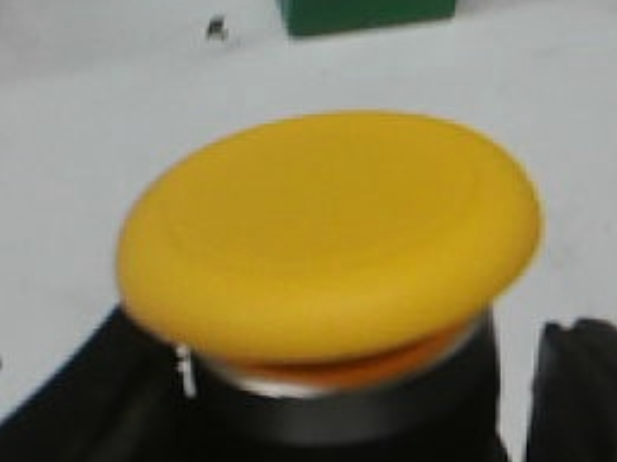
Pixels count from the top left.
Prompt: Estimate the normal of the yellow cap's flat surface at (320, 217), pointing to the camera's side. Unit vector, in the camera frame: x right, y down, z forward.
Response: (-0.07, -0.81, -0.58)

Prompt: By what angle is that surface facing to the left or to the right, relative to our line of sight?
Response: 7° to the left

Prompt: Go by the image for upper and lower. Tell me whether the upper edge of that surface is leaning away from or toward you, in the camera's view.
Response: away from me

